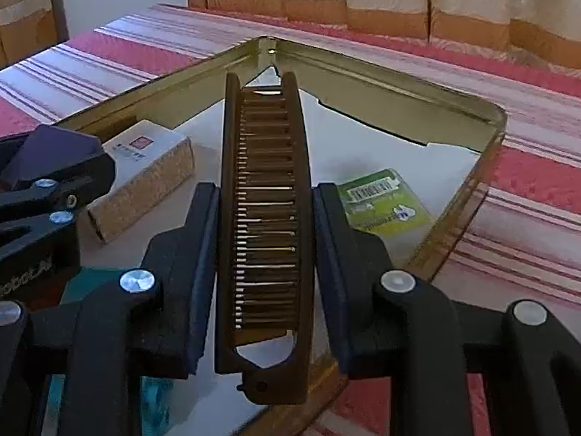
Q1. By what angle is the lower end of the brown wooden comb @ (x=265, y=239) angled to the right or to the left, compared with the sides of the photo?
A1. 0 deg

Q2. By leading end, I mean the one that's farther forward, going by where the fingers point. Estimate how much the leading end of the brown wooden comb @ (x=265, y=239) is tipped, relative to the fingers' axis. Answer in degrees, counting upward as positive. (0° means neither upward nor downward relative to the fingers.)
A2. 32

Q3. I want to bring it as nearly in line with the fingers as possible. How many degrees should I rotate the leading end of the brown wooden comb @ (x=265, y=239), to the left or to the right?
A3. 0 deg

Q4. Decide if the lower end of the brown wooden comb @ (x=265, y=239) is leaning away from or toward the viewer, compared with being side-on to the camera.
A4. toward

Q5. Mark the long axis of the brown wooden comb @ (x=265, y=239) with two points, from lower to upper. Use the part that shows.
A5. (x=265, y=404) and (x=264, y=72)

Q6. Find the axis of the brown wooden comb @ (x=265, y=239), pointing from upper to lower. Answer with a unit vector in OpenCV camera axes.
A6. [0.04, 0.90, -0.43]

